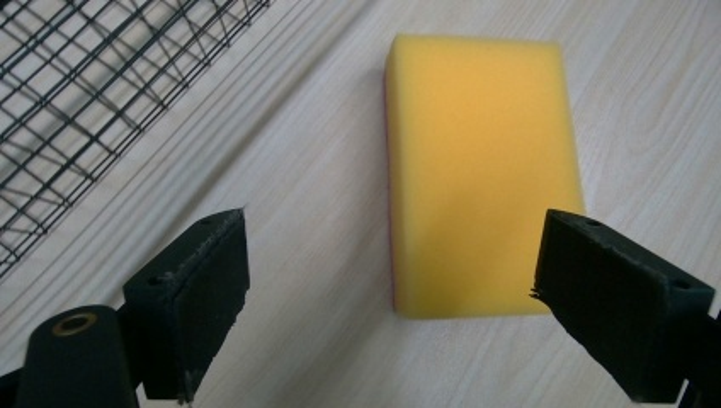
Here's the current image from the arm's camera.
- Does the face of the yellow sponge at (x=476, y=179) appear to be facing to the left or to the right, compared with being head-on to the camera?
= Right
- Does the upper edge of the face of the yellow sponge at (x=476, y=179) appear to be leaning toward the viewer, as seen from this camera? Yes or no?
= No
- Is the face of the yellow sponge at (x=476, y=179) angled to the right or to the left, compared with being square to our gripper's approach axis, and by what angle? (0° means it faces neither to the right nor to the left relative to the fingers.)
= 7 deg right
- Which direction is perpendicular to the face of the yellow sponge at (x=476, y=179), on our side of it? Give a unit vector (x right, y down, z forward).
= x=0.11, y=-0.17, z=-0.98
